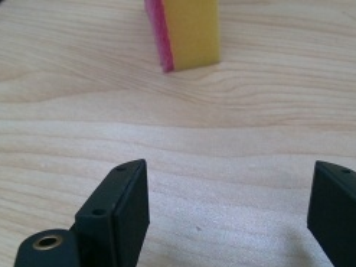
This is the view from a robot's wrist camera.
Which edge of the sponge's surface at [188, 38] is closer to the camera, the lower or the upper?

The upper edge

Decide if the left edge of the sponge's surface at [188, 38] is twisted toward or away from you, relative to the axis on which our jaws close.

Toward me

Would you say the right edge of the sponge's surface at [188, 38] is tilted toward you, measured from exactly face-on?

No

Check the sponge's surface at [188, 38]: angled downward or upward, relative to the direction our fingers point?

Downward

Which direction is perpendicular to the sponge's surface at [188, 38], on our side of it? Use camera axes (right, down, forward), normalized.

(0.16, 0.73, -0.67)

